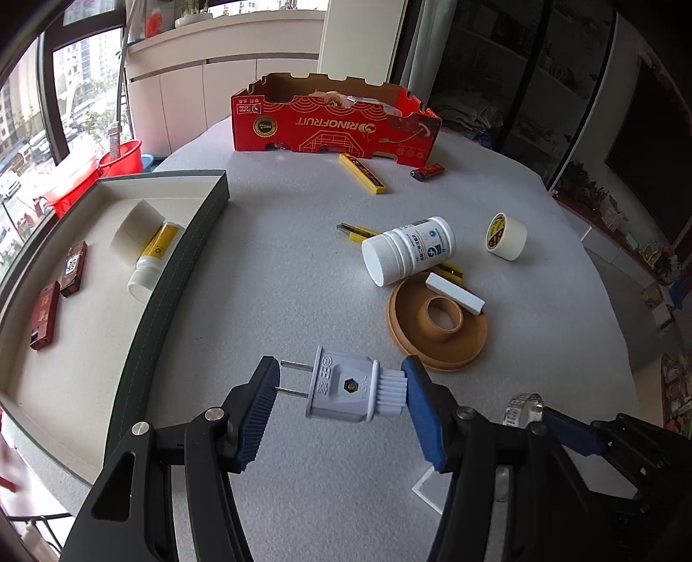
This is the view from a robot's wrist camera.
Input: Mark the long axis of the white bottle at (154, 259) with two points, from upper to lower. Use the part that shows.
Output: (175, 221) and (135, 299)
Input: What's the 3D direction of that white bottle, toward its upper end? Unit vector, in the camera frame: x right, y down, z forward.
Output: [0.07, -0.82, 0.56]
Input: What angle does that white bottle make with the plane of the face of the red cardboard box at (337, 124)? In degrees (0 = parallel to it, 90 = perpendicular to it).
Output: 84 deg.
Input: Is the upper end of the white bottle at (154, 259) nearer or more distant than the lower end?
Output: More distant.
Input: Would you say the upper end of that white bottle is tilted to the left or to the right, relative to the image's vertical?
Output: Right.
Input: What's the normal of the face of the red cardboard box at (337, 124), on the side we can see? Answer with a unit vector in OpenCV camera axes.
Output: [0.03, 0.80, -0.60]
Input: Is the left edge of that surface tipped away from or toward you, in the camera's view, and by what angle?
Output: 1 deg toward.
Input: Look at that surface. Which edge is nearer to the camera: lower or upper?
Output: Upper.
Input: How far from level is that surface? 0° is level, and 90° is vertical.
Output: 89 deg.
